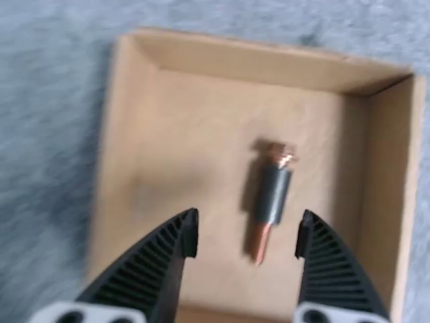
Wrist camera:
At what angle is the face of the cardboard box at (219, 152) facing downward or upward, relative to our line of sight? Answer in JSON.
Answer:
{"direction": "up", "degrees": 5}
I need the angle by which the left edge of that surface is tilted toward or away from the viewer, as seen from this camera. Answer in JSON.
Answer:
{"direction": "away", "degrees": 1}
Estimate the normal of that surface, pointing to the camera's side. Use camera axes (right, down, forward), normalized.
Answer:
(-0.03, -0.06, -1.00)
